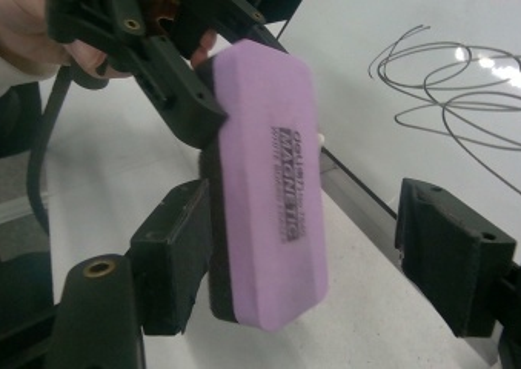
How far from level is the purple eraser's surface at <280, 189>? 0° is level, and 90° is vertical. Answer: 56°.
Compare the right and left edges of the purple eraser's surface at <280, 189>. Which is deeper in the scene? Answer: Right.
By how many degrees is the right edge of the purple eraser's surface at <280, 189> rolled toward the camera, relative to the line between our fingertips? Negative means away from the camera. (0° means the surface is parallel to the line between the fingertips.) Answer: -42
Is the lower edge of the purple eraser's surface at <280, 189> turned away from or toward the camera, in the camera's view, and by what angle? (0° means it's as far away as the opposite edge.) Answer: 6° toward.
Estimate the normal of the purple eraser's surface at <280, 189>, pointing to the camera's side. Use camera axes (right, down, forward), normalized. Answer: x=0.64, y=-0.09, z=-0.76
